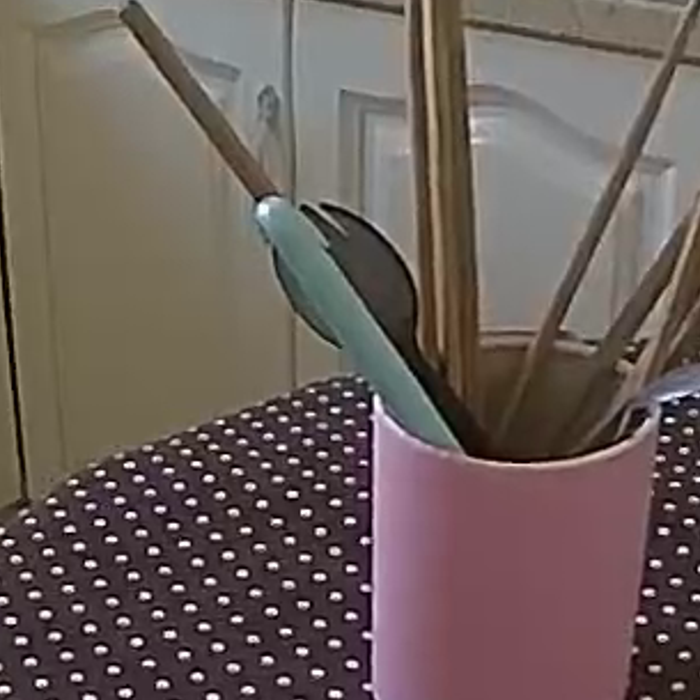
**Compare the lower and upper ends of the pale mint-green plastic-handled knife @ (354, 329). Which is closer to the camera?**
the upper end

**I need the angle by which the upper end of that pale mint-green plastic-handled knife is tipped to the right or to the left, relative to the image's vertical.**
37° to the left

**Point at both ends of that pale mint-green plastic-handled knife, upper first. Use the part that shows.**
(258, 200) and (451, 457)

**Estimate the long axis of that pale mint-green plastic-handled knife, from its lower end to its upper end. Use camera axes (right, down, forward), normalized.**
(-0.58, -0.78, -0.23)

